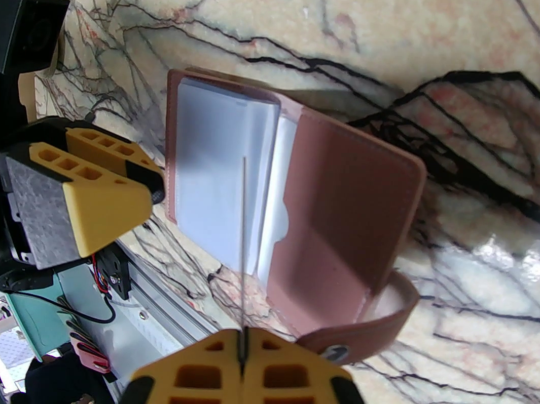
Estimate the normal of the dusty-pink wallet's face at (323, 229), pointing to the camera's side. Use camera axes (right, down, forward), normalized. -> (-0.79, 0.17, -0.59)
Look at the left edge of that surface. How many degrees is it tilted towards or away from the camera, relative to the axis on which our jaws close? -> 56° away from the camera
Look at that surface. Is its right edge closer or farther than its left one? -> closer
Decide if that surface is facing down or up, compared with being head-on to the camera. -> down
